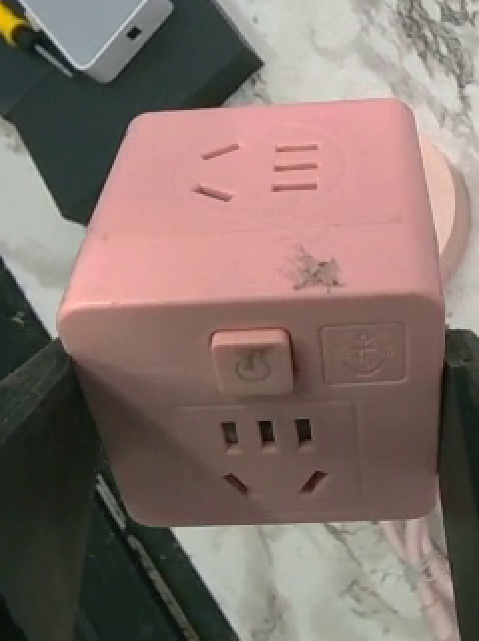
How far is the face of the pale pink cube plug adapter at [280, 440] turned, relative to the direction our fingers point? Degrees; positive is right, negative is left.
-1
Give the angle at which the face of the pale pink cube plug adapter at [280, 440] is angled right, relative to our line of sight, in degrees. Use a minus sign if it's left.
-4
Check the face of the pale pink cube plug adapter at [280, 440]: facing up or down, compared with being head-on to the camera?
down
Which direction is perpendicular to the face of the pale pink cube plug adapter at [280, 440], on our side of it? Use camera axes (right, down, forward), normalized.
x=-0.09, y=0.64, z=-0.76
